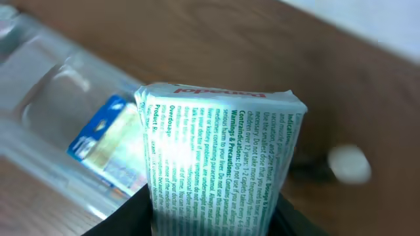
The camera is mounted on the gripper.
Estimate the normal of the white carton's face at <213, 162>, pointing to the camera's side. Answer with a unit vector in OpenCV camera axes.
x=-0.04, y=0.20, z=-0.98
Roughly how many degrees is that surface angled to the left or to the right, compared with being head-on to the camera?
2 degrees left.
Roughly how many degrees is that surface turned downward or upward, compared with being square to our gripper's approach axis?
13 degrees up.
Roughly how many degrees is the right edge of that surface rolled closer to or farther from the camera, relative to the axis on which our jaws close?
3 degrees closer.
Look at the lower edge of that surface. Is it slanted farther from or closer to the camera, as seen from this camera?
Farther.
